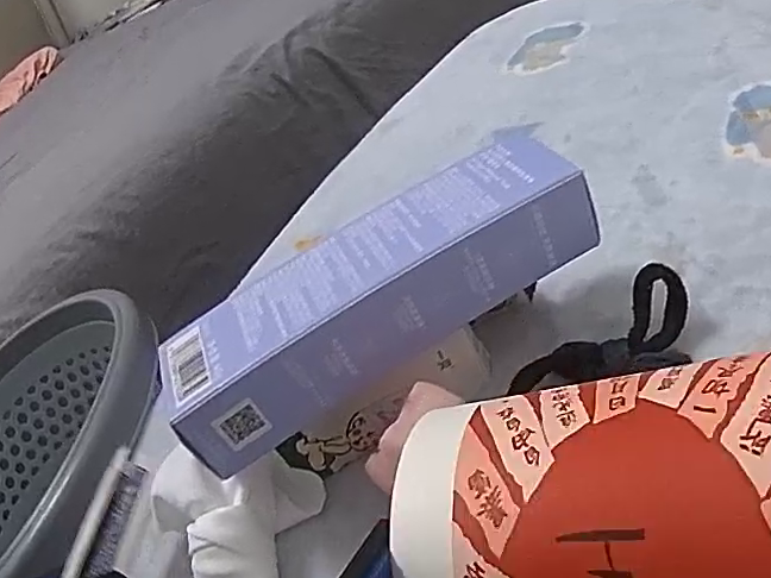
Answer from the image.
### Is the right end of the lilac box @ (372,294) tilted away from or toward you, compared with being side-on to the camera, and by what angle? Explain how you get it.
Ends: right (581,173); left (172,428)
Axis, left to right (right, down, forward): x=0.86, y=-0.51, z=0.03
Result: away by 1 degree

